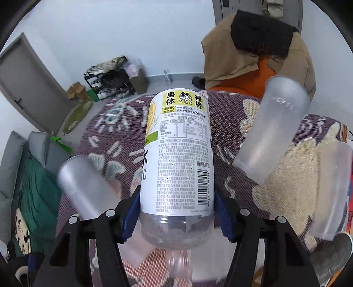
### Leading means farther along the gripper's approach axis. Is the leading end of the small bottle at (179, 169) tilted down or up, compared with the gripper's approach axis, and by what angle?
58 deg up

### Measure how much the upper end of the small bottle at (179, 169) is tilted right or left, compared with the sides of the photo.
1 deg left

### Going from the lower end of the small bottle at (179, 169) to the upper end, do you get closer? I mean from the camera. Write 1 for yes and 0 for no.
0

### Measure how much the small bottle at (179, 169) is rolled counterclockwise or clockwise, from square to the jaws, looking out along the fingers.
1 deg counterclockwise

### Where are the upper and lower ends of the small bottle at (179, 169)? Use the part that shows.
(177, 88) and (181, 249)

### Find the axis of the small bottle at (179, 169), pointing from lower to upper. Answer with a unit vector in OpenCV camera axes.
(-0.02, -0.93, 0.36)

